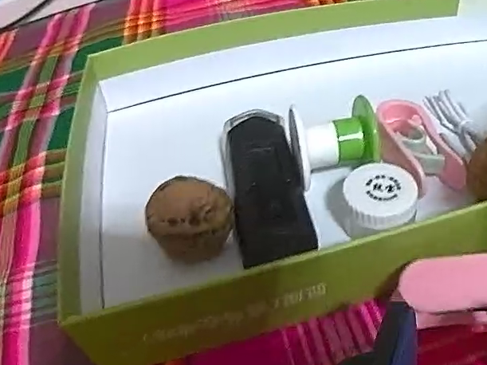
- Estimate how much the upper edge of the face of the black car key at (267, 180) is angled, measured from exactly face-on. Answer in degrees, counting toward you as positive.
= -42
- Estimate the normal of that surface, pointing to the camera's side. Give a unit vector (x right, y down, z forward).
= (-0.16, -0.66, -0.73)
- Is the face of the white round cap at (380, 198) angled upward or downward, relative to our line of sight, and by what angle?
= upward by 42 deg
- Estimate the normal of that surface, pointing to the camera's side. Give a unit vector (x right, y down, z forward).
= (-0.15, -0.69, -0.70)
